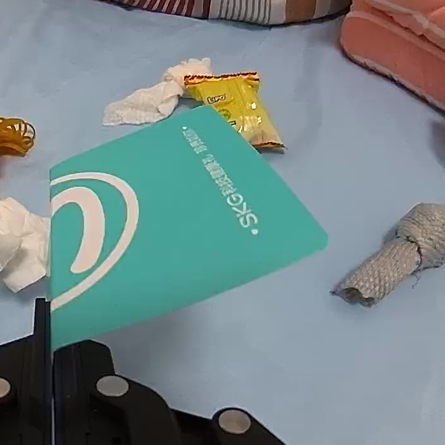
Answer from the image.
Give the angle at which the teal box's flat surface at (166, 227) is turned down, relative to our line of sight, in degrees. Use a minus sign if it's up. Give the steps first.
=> Normal (right, down, forward): x=-0.18, y=-0.68, z=-0.71
Result: -45
